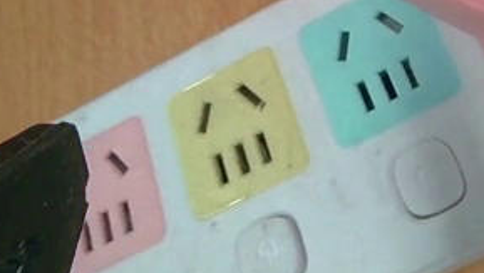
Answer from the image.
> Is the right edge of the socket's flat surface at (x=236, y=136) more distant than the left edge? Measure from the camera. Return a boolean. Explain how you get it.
Normal (right, down, forward): x=-0.48, y=-0.10, z=-0.87
Result: False
